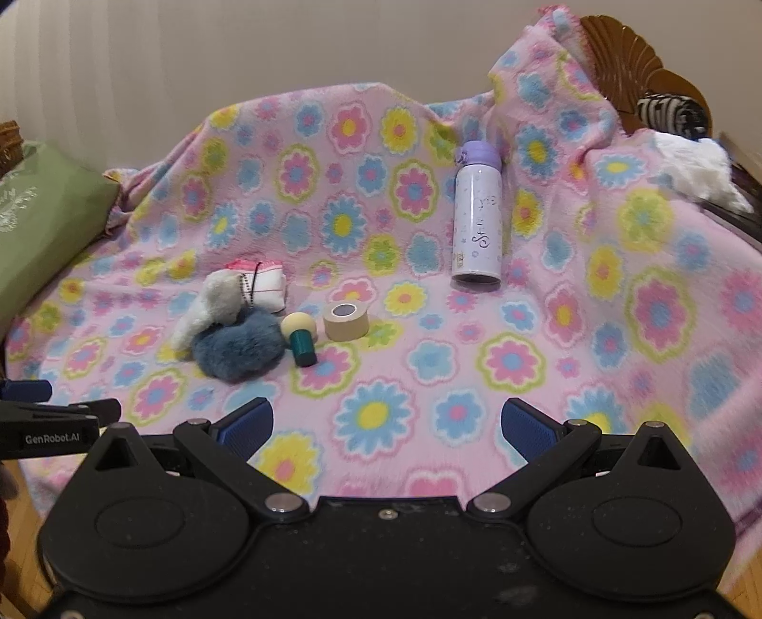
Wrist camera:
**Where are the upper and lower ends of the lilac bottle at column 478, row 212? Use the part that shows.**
column 480, row 140 and column 473, row 284

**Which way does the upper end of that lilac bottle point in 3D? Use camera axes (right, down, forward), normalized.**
[0.13, -0.98, 0.12]

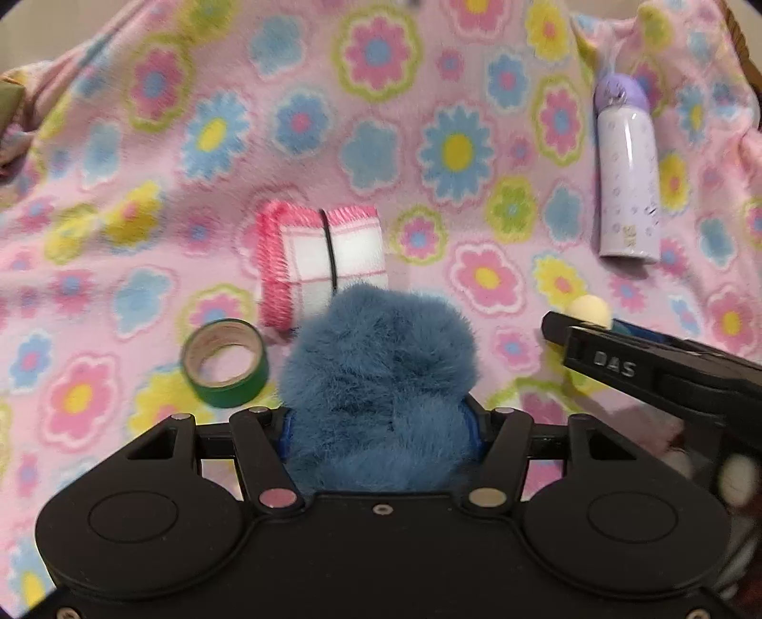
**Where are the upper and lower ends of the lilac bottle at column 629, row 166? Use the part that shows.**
column 617, row 73 and column 629, row 259

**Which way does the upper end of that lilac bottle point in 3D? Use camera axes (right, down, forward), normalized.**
[0.11, -0.99, -0.06]

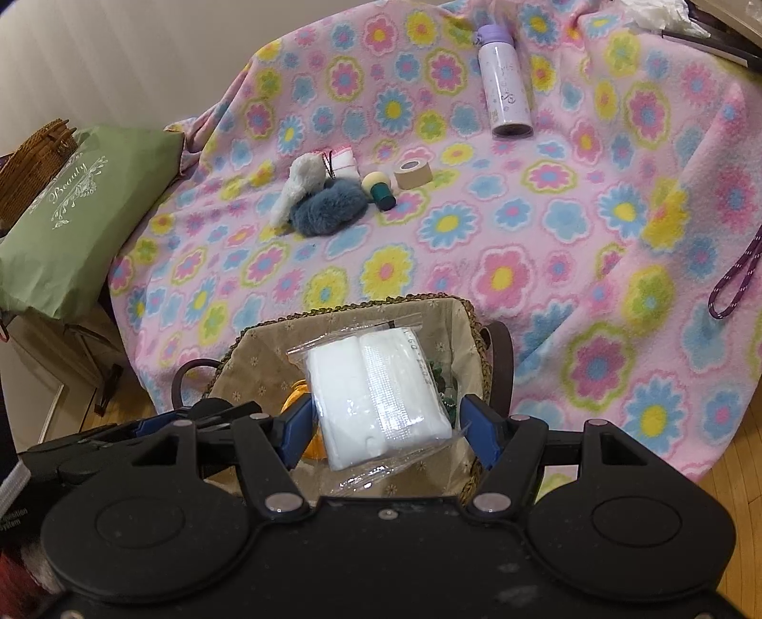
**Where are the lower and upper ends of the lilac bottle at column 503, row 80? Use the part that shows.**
column 513, row 137 and column 490, row 24

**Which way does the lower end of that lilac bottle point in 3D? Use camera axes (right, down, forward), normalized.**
[0.07, 0.99, 0.11]

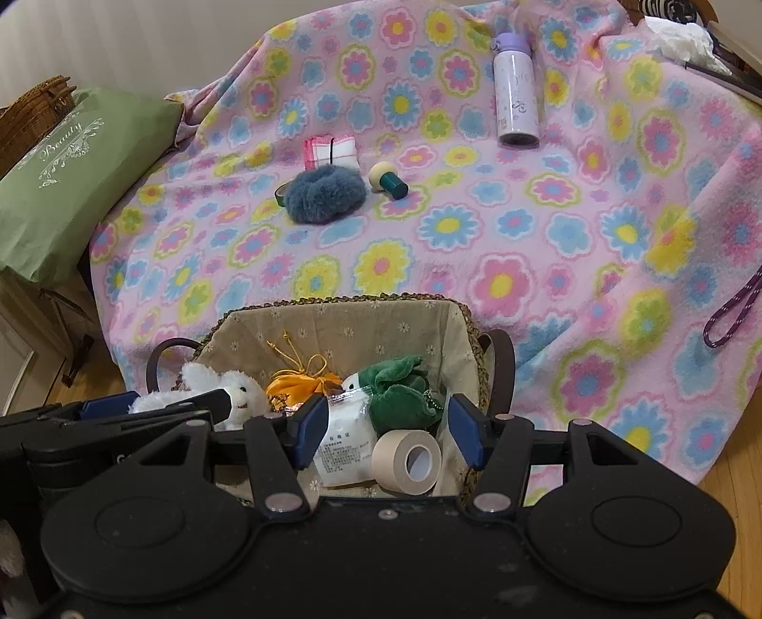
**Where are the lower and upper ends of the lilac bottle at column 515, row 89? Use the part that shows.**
column 518, row 146 and column 510, row 33

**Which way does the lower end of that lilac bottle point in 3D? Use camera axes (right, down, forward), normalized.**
[-0.04, 0.99, 0.13]

